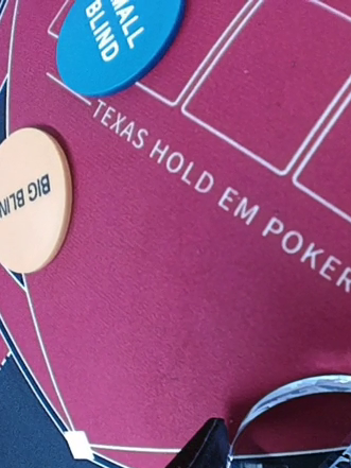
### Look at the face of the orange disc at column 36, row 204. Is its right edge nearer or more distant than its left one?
Nearer.

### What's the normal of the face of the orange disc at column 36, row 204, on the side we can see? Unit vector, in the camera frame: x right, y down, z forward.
(-0.45, 0.05, -0.89)

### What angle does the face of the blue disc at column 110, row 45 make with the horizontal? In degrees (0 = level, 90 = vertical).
1 degree.

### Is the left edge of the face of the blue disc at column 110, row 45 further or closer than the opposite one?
Further.

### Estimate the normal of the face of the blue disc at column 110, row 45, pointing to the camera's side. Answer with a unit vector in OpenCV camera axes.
(-0.46, 0.06, -0.89)

